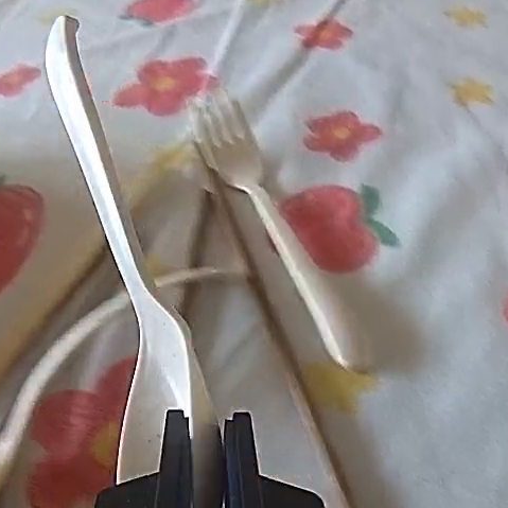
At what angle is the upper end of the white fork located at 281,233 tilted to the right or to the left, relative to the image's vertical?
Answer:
31° left
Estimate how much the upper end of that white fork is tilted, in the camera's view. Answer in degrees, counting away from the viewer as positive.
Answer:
45
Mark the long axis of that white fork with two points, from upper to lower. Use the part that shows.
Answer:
198,96 and 361,371
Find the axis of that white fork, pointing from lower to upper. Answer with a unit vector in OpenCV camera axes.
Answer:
[-0.35, -0.66, 0.66]
